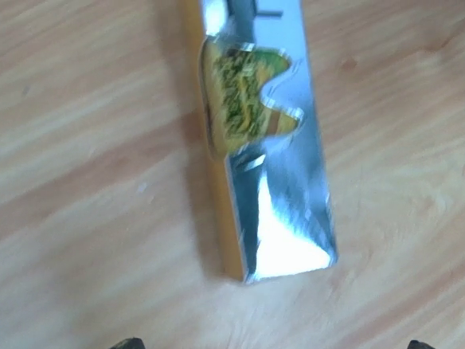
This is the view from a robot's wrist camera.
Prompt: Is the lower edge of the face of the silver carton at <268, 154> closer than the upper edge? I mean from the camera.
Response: Yes

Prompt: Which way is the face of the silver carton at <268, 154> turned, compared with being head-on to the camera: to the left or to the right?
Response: To the right

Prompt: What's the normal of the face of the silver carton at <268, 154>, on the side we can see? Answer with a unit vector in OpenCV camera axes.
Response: (0.23, -0.15, -0.96)

